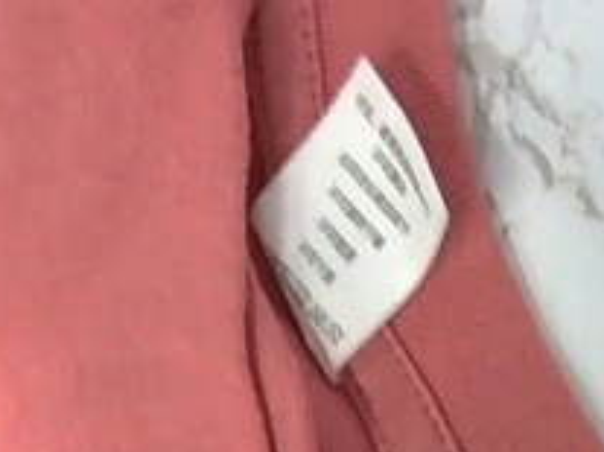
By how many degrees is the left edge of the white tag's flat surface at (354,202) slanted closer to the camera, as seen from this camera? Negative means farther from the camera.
-23
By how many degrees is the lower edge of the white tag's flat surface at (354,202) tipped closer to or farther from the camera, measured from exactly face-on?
7 degrees farther.
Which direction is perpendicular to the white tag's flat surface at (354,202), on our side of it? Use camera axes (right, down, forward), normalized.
(-0.43, 0.13, -0.89)
